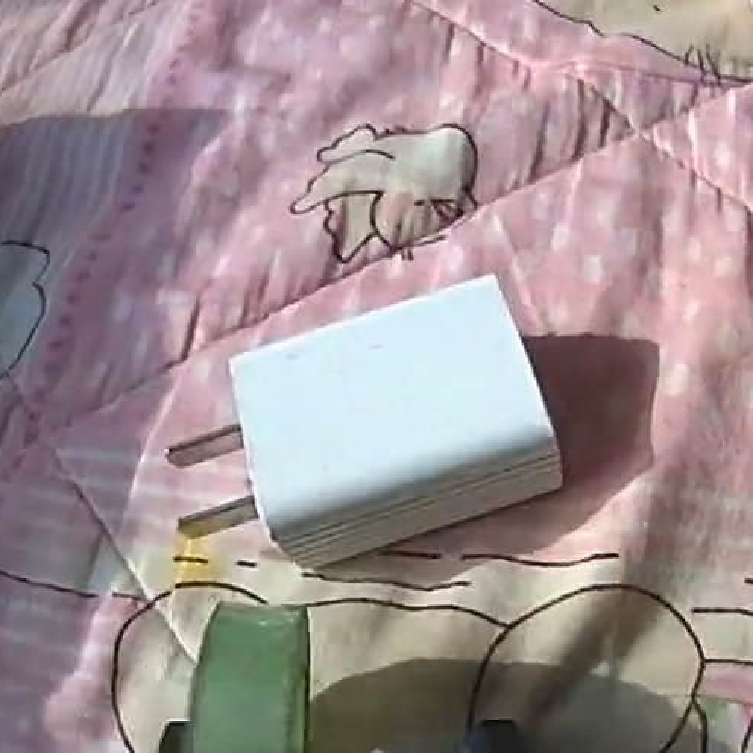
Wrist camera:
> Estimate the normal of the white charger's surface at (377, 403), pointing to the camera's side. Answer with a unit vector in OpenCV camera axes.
[-0.22, -0.47, -0.85]
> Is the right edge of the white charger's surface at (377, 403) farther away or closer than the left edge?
Closer
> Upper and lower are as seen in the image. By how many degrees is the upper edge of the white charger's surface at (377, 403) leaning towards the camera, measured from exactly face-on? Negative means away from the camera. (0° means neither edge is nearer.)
-27
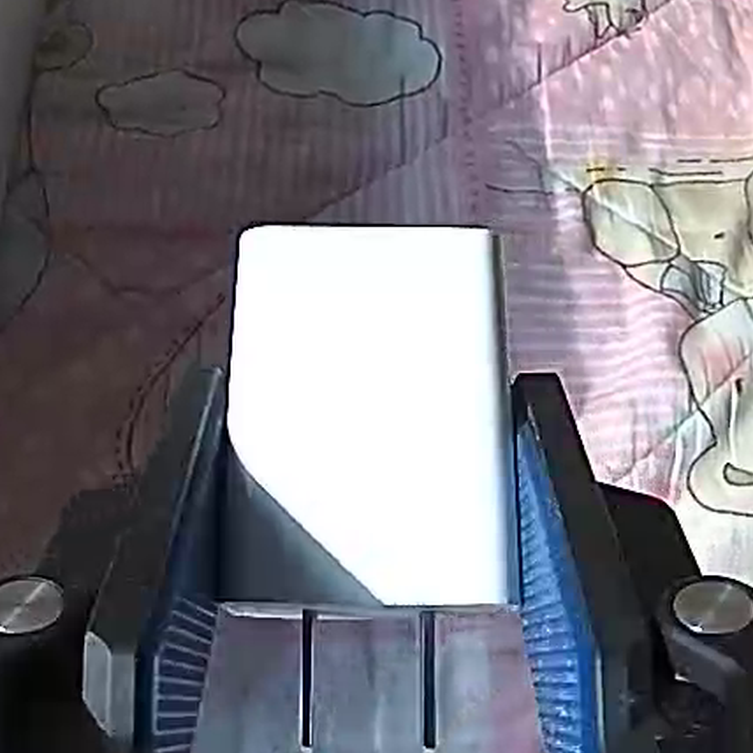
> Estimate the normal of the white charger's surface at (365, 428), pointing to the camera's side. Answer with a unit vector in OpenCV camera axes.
[0.00, -0.24, -0.97]
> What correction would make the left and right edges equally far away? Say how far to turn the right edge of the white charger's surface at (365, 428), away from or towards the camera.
Turn it 1° away from the camera
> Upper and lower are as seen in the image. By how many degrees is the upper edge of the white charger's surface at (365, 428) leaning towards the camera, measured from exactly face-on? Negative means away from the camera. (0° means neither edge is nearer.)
-11
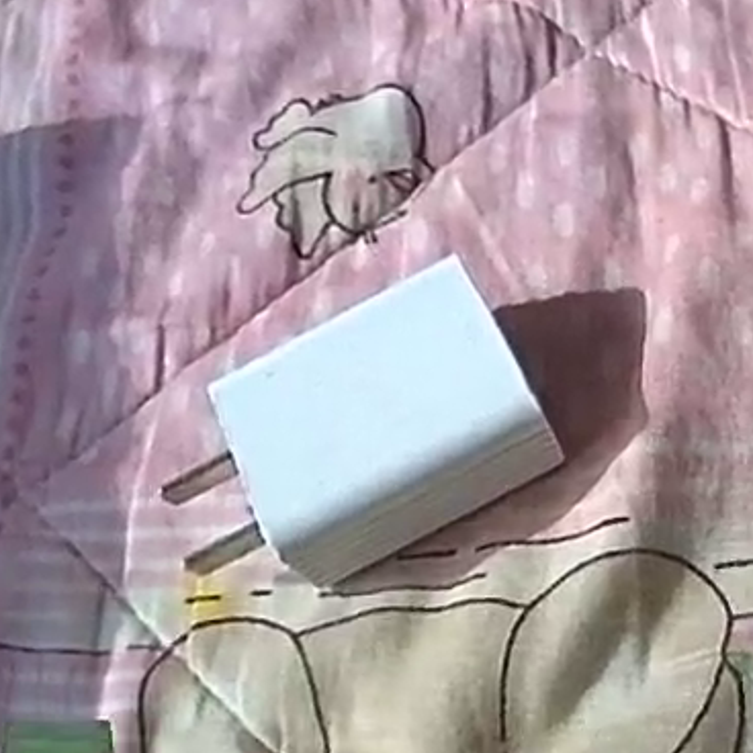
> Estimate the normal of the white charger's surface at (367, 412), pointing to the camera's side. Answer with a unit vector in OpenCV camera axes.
[-0.31, -0.41, -0.86]
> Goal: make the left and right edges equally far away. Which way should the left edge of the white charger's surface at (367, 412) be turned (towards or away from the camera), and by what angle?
Turn it 20° towards the camera
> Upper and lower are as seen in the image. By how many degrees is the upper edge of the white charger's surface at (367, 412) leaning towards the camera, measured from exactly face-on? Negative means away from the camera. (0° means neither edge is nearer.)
-24
